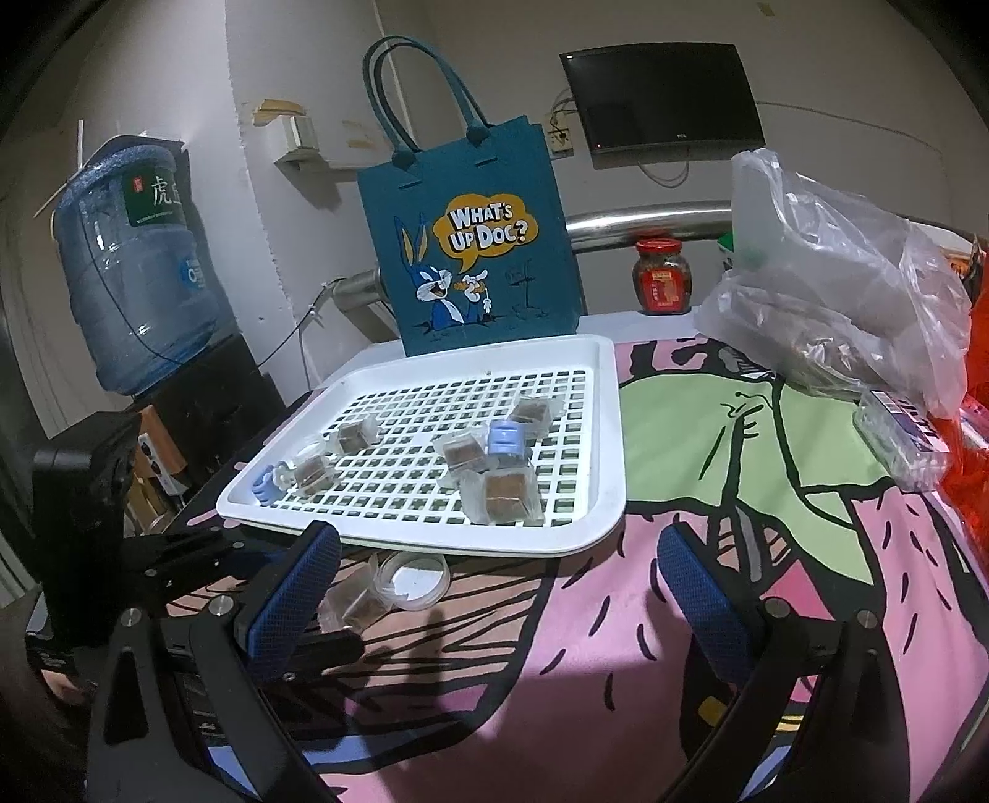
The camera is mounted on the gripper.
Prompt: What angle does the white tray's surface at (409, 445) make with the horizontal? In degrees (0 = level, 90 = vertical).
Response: 1°

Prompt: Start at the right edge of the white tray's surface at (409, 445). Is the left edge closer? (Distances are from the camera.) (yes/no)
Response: no

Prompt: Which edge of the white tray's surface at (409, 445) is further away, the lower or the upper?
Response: the upper edge

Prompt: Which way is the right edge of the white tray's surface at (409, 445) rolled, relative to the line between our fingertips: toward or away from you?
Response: toward me

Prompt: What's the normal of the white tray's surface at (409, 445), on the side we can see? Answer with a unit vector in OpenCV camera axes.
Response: (-0.24, -0.86, -0.46)

